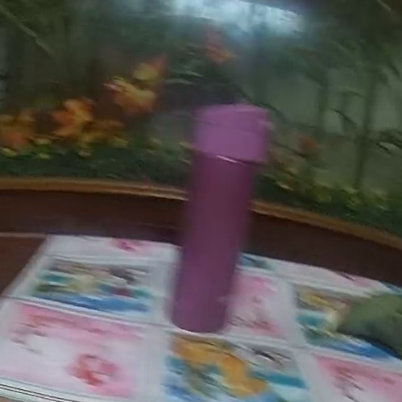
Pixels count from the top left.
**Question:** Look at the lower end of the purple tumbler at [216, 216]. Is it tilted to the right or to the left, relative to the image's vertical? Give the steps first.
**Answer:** Ends: lower [195, 331]; upper [235, 101]
Result: Left.

